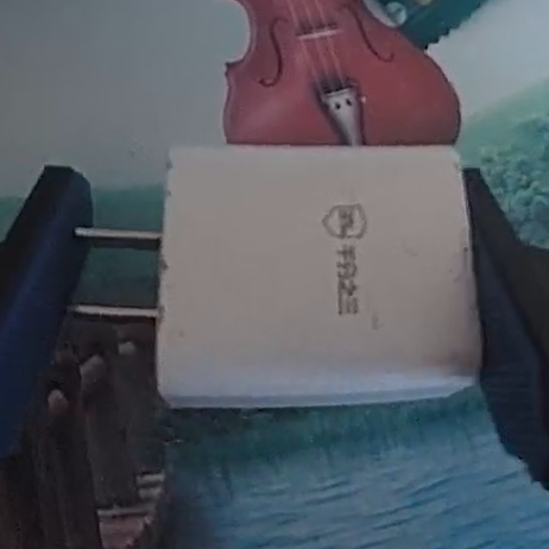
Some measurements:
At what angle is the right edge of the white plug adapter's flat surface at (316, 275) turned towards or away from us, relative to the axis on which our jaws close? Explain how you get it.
Normal (right, down, forward): (0.03, -0.26, -0.96)
Line between the fingertips: (1.00, 0.00, 0.02)
Result: 0 degrees
